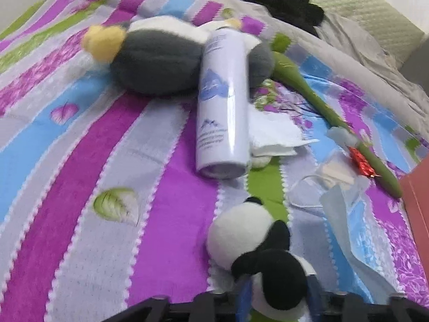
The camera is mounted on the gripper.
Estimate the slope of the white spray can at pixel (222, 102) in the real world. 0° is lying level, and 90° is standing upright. 26 degrees
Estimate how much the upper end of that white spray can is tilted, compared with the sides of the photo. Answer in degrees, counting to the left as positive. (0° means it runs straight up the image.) -1
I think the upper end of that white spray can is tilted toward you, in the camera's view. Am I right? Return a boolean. false
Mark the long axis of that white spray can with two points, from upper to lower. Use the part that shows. (226, 27) and (222, 178)
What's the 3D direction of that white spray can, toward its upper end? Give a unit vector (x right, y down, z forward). (-0.01, -0.93, 0.36)
